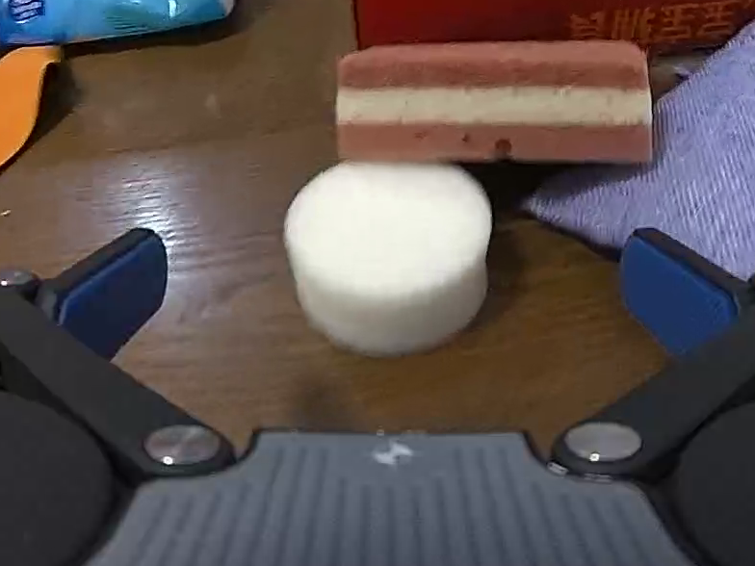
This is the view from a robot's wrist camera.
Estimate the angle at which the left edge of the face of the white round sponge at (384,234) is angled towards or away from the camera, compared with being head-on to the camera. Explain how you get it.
Normal (right, down, forward): x=-0.07, y=-0.60, z=-0.79
Result: 5° away from the camera
